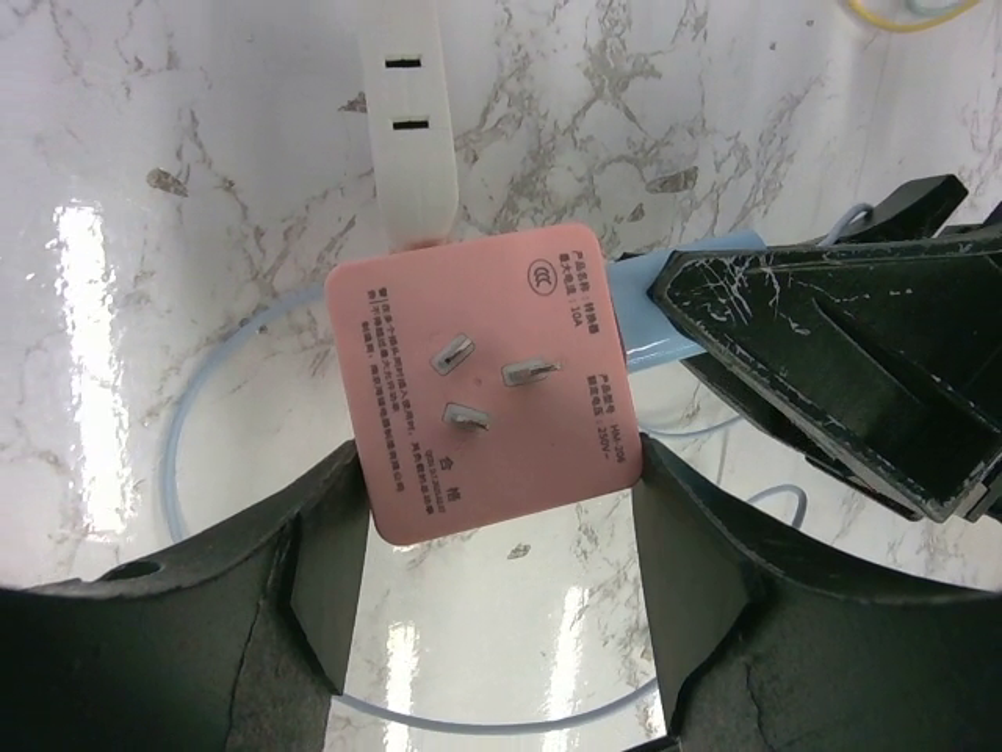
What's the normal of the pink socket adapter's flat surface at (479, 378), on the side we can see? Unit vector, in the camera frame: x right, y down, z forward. x=0.13, y=0.03, z=-0.99
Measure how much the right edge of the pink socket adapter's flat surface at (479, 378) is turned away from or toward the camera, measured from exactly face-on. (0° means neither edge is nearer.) 5° away.
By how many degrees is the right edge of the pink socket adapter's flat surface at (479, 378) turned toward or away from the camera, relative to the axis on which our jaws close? 8° away.
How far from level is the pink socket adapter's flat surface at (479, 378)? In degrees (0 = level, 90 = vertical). 23°.
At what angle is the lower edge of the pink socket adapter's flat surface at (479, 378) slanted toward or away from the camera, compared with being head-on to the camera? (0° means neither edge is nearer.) 2° away.
